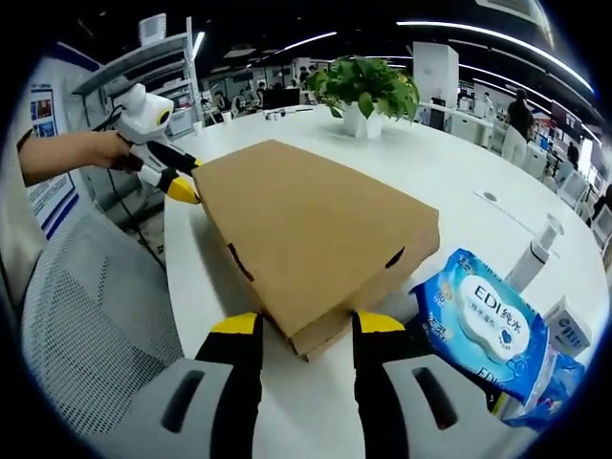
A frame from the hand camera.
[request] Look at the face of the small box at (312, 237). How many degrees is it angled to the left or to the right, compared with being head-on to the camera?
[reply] 5 deg to the left.
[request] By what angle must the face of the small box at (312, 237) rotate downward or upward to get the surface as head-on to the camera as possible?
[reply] Turn it 46 deg downward.
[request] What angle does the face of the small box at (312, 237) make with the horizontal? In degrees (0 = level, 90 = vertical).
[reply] 1 deg.
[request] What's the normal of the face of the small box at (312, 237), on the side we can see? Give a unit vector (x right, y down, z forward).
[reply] x=-0.08, y=-0.74, z=-0.66
